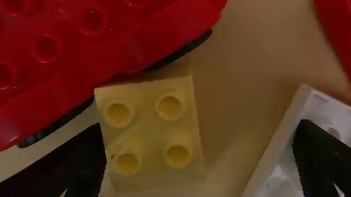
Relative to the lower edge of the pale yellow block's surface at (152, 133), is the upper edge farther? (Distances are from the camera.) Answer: No
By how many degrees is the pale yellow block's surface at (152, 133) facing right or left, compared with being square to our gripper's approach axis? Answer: Right by 3 deg
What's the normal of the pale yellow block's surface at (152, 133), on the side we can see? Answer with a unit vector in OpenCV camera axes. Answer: (-0.05, 0.29, -0.96)
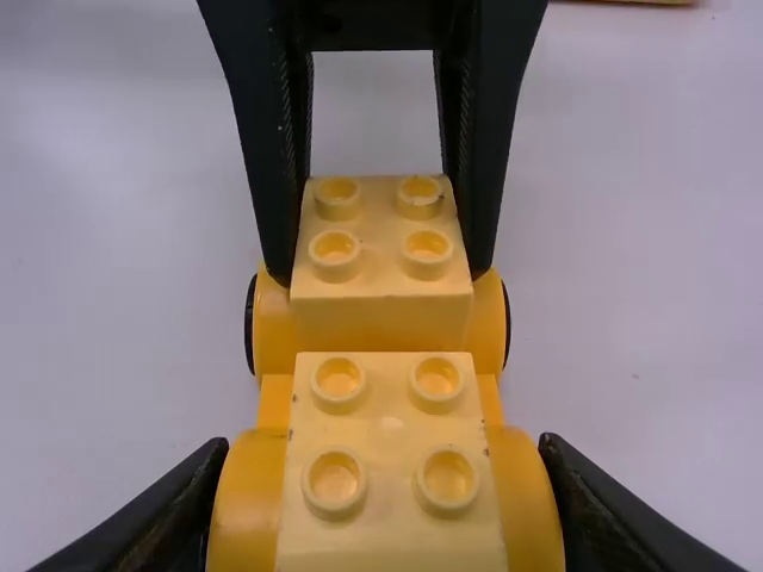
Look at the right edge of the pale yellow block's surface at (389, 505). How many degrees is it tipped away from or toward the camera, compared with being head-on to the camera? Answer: 0 deg
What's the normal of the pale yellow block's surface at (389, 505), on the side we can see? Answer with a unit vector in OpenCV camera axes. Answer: (-0.01, -0.64, -0.76)
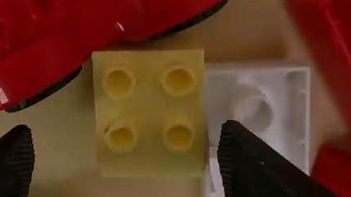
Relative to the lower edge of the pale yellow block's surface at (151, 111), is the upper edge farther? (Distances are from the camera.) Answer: No
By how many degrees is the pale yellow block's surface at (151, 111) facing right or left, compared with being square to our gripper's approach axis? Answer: Left by 4 deg
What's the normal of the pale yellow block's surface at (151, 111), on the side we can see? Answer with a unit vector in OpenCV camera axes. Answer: (0.09, 0.31, -0.95)
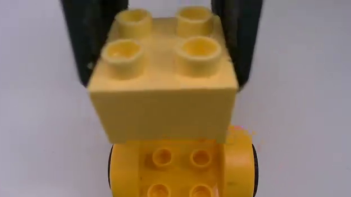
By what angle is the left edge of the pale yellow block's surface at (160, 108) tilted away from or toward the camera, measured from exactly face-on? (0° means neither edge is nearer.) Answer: Away by 3 deg
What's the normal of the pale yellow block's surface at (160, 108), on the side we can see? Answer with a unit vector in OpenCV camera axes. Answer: (0.00, 0.63, -0.78)
